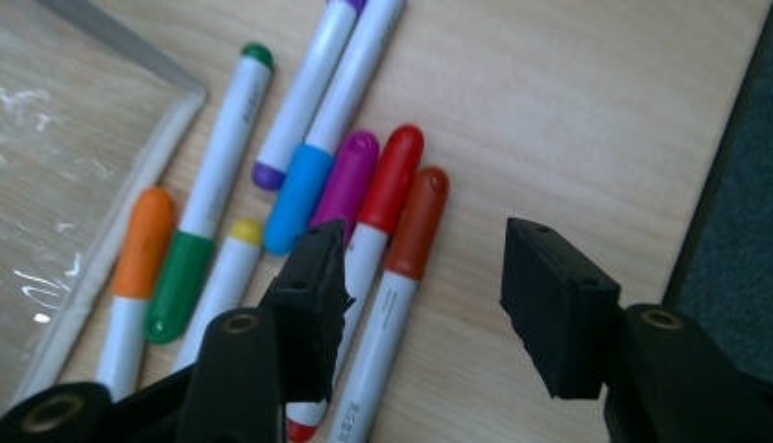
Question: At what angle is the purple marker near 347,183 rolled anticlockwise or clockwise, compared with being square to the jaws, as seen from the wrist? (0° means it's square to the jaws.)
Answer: clockwise by 23°

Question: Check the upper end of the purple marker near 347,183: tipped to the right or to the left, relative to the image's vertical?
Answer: right

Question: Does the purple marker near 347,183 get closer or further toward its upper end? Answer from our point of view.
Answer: further

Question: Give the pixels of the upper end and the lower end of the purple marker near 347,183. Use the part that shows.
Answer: 368,132 and 327,233

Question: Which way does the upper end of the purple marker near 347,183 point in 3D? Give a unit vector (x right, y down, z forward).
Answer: [0.37, -0.92, 0.10]

